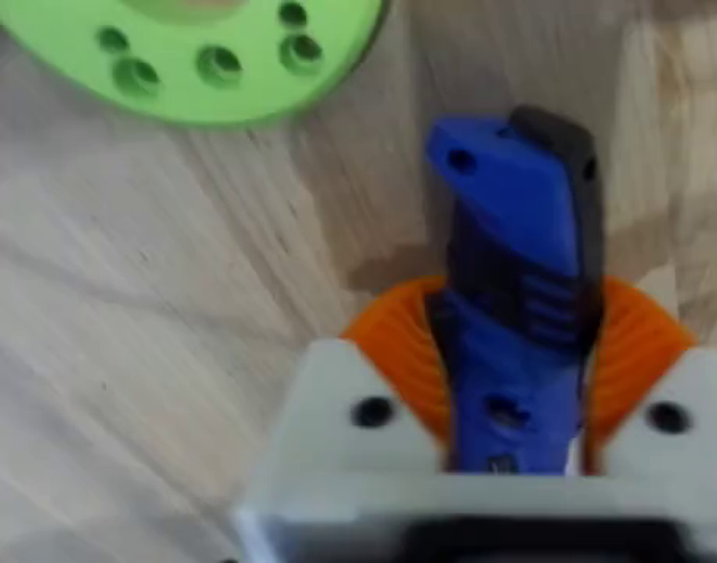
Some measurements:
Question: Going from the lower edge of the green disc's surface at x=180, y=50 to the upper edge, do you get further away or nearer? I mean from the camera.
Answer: Nearer.

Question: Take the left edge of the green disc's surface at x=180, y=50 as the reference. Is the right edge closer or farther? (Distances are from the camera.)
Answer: Closer.

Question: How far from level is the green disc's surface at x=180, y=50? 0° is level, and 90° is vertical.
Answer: 1°.

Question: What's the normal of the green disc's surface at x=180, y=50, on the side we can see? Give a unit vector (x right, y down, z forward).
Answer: (-0.11, 0.59, -0.80)

